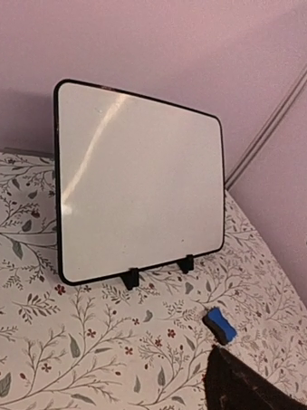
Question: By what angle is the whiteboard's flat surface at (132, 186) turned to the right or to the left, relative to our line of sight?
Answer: right by 42°

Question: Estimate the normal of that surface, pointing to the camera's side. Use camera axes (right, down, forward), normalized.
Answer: [0.71, 0.04, -0.70]

